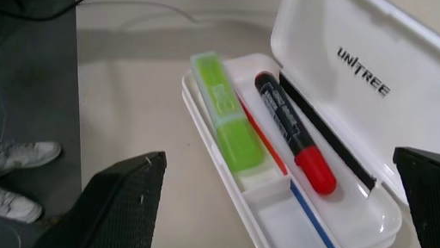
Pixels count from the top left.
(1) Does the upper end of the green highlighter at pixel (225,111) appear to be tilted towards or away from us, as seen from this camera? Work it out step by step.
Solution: Ends: upper (200,53); lower (249,168)
Axis, lower to upper (right, down, forward): x=-0.30, y=-0.76, z=0.57
Result: Away from us
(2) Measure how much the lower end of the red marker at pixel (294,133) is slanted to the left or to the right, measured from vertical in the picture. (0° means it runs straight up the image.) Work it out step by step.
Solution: Ends: lower (330,193); upper (259,74)
Result: To the right by 31 deg
